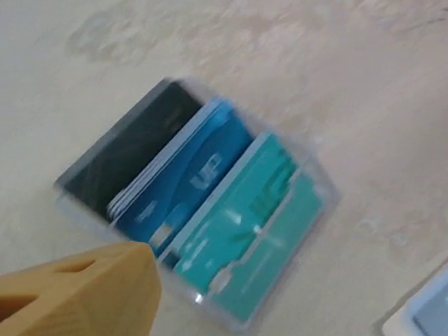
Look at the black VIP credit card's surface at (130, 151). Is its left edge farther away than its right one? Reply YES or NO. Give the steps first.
Normal (right, down, forward): x=0.34, y=-0.03, z=-0.94
Result: NO

